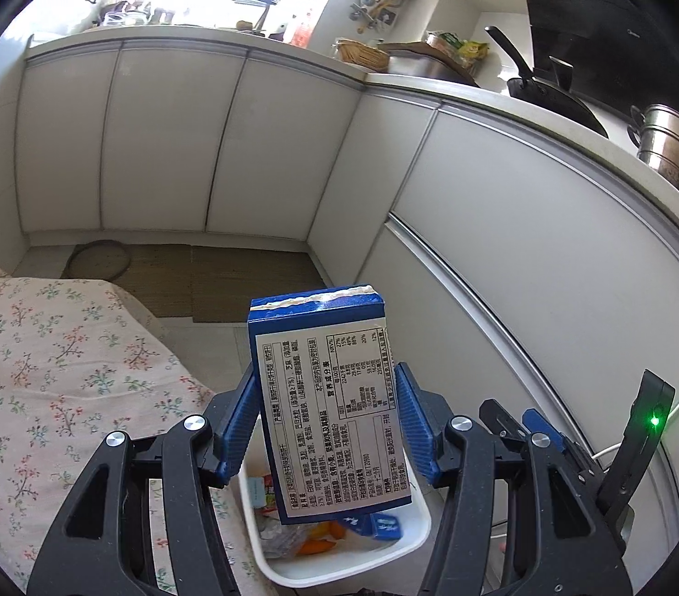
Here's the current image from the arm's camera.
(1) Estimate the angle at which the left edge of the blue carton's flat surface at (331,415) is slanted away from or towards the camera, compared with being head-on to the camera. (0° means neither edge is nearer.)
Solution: 7 degrees towards
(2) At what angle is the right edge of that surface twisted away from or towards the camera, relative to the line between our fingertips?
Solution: 6 degrees away
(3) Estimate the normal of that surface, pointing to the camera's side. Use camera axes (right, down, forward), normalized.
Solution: [0.15, -0.23, -0.96]
